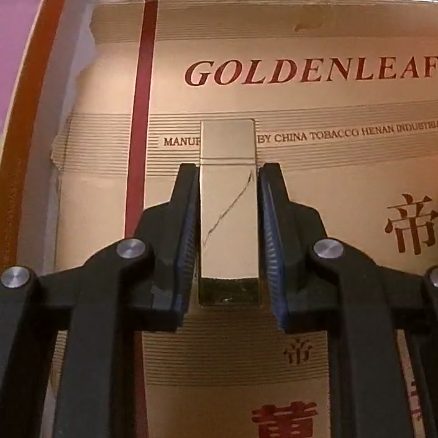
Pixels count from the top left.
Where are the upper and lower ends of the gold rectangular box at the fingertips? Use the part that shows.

(230,119) and (228,304)

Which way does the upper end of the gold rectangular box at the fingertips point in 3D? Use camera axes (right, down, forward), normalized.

[0.02, -0.97, 0.24]

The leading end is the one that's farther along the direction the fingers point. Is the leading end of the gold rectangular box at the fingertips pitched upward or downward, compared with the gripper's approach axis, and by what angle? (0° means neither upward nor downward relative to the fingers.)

Up by 39°

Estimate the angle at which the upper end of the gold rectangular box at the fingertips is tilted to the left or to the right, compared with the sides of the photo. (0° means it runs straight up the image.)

Right by 1°

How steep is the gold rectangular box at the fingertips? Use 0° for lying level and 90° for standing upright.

2°

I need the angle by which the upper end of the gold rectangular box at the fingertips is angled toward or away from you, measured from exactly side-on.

Away by 16°

